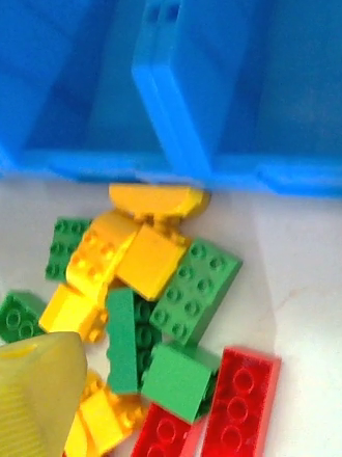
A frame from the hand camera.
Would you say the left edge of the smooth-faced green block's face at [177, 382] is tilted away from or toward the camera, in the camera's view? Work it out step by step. Normal (right, down, forward): (-0.51, -0.16, -0.84)
Result: away
